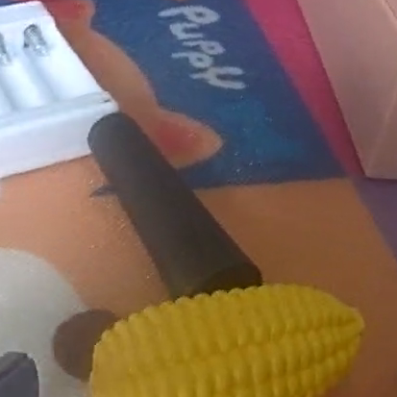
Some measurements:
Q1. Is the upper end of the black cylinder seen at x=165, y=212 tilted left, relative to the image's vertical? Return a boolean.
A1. True

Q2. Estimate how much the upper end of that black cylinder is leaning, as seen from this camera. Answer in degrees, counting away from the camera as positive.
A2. 43

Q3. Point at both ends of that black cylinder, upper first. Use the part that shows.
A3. x=102, y=118 and x=229, y=306

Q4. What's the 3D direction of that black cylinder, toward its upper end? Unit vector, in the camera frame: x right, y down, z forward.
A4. (-0.45, -0.61, 0.65)

